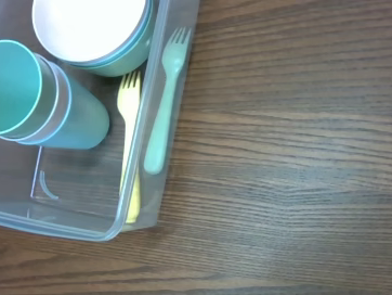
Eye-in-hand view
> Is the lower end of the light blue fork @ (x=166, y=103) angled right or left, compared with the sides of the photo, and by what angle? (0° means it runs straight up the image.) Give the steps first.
Ends: lower (x=152, y=174); upper (x=182, y=27)
Result: 12° left
